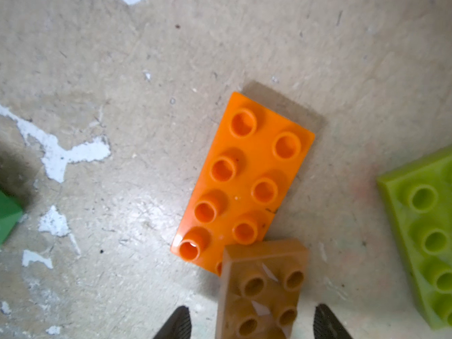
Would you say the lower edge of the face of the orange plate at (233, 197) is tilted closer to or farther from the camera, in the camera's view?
farther
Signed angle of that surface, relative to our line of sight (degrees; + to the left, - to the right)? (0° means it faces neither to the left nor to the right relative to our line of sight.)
10
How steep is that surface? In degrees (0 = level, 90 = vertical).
1 degree
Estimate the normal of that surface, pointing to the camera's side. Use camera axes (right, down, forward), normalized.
[-0.20, 0.18, -0.96]
